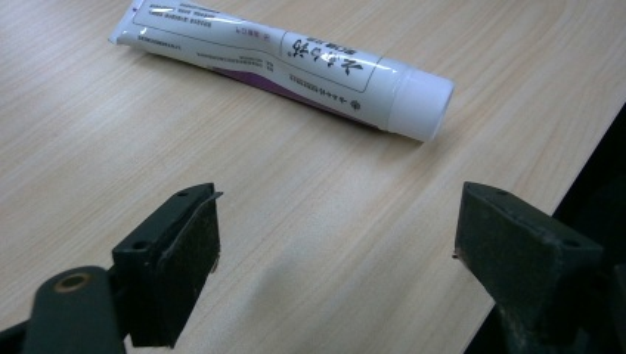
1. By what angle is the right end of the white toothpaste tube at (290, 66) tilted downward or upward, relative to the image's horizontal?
17 degrees down
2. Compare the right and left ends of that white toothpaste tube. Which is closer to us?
right
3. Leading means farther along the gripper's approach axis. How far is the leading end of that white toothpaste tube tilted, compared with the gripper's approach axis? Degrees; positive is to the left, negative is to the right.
62
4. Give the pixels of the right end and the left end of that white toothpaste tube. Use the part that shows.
(444, 114) and (111, 11)
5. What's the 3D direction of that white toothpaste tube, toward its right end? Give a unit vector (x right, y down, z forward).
x=0.86, y=0.38, z=-0.35
